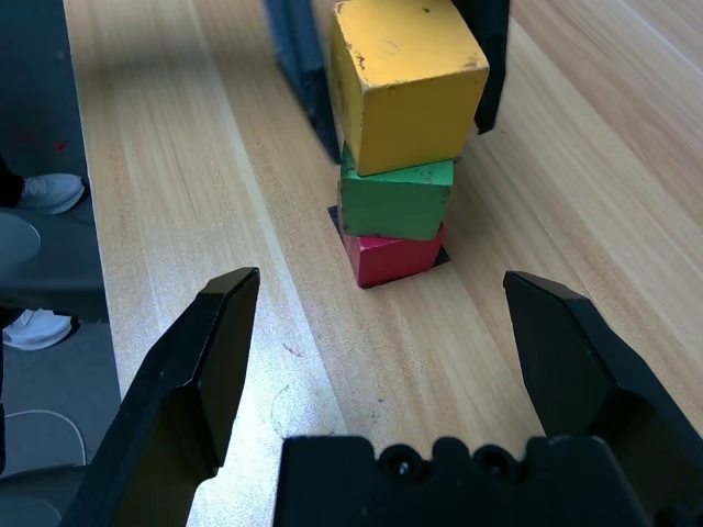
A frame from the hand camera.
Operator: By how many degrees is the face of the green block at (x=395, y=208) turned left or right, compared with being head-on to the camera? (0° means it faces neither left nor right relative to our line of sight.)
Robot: 0°
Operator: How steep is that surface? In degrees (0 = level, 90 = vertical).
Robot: 87°
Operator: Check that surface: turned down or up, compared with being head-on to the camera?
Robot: Down
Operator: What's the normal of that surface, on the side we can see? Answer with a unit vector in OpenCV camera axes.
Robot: [-0.05, 0.90, -0.43]
